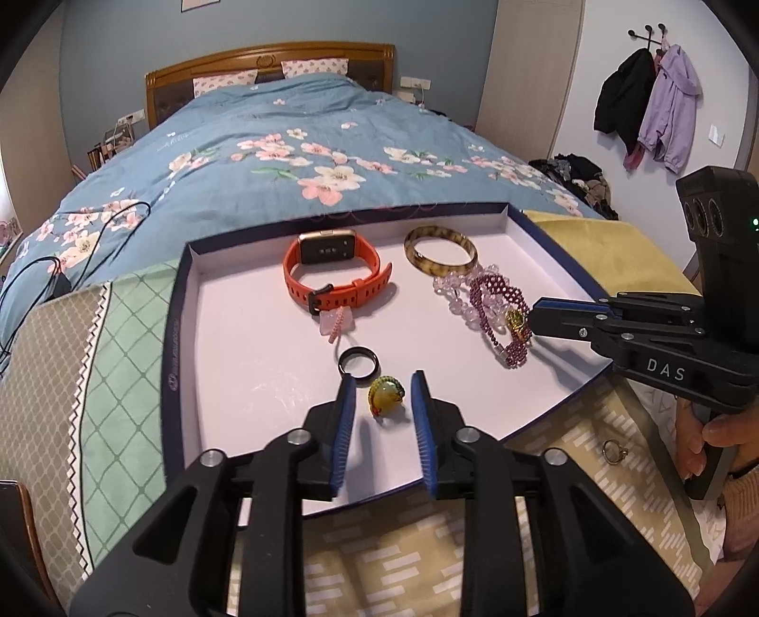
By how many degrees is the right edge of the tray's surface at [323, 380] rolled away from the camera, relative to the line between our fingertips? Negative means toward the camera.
5
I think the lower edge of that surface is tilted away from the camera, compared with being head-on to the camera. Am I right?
No.
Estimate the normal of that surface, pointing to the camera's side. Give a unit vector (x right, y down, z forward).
(0.10, -0.67, -0.74)
